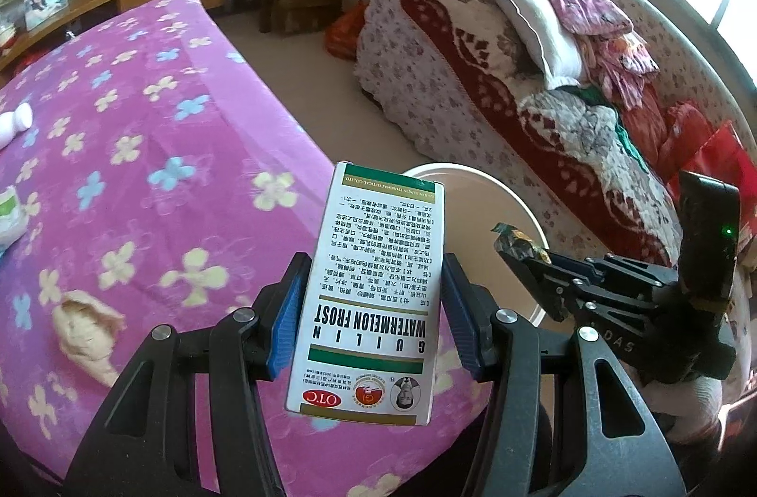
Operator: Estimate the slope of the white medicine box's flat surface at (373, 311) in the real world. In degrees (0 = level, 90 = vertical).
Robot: 5 degrees
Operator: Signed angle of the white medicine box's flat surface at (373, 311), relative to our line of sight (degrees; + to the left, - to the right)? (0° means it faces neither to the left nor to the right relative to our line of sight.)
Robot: -10
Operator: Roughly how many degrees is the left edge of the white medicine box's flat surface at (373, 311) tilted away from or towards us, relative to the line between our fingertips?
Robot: towards by 9 degrees
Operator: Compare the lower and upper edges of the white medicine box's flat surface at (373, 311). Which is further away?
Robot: upper
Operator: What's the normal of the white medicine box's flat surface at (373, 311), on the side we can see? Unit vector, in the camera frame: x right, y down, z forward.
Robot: [0.19, -0.36, -0.91]
